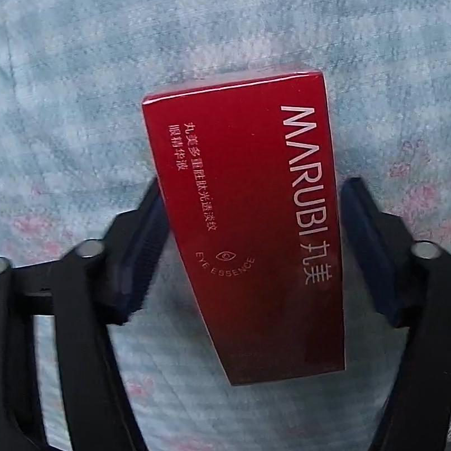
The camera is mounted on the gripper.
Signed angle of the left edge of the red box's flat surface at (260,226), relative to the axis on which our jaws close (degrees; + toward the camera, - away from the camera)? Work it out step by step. Normal (right, down, forward): (0.00, 0.57, -0.82)
Line between the fingertips: (1.00, 0.02, -0.08)
Result: 5
